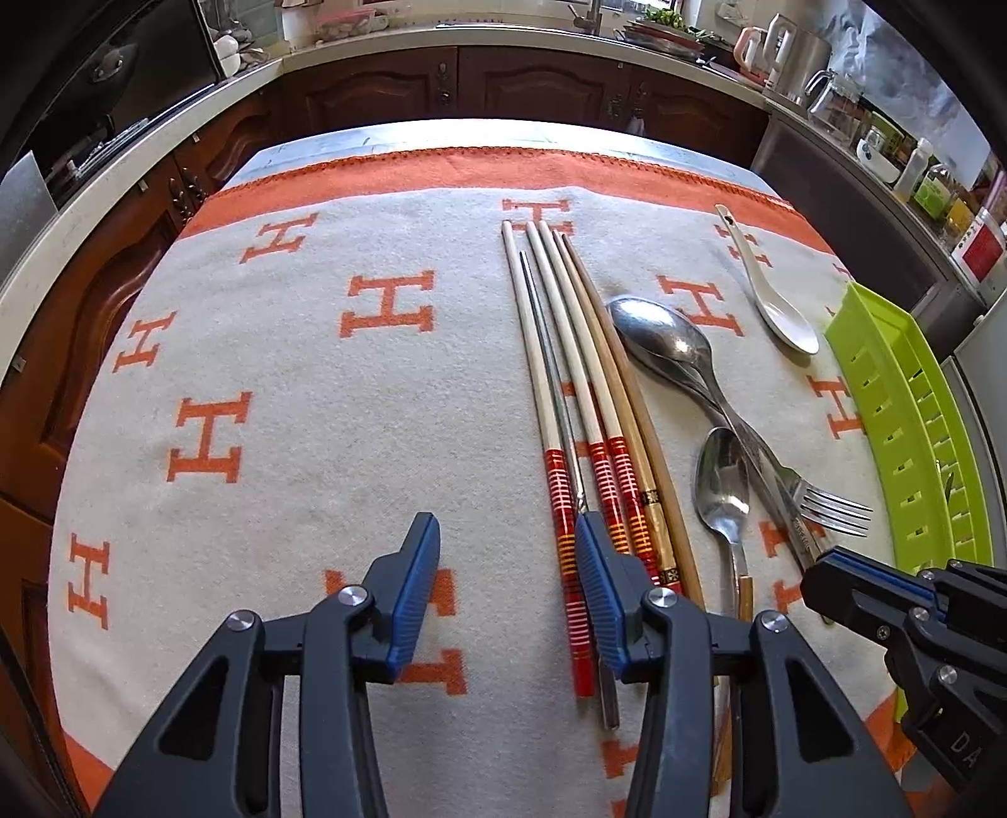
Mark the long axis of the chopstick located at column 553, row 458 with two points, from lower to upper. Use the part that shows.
column 586, row 697 and column 506, row 220
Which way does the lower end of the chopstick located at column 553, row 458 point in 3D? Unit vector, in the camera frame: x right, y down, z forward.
x=0.10, y=0.85, z=-0.51
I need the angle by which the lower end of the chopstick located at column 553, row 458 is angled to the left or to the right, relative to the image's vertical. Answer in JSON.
{"direction": "right", "degrees": 9}
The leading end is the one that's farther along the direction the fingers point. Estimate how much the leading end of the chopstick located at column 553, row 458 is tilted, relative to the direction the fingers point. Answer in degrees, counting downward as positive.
-47
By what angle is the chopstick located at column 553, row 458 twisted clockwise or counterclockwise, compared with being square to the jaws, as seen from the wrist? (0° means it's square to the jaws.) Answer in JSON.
{"direction": "CCW", "degrees": 8}
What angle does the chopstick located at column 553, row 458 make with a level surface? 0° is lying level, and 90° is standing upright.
0°.
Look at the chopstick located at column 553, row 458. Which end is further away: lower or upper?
Upper.
